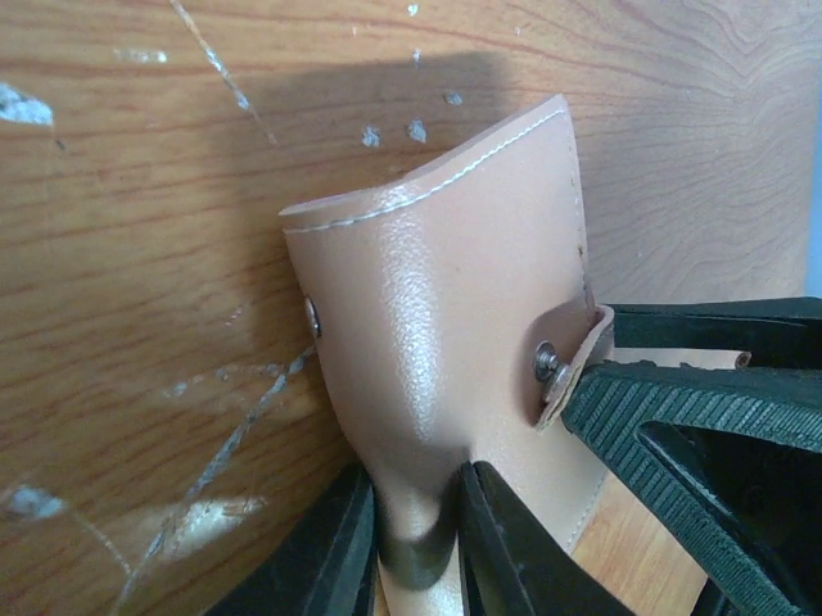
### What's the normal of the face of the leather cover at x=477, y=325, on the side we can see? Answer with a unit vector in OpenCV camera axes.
(0.73, 0.13, -0.67)

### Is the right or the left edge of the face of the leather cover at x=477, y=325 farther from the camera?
The right edge.

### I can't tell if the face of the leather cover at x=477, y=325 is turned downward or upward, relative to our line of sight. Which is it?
Downward.

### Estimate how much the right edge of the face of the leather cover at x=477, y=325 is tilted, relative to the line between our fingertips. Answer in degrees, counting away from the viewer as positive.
47

